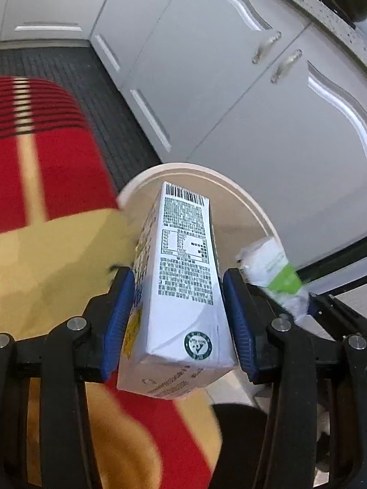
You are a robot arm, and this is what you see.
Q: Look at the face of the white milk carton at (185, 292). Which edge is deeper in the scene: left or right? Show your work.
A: Normal (right, down, forward): (0.34, -0.67, -0.66)
Result: the right edge
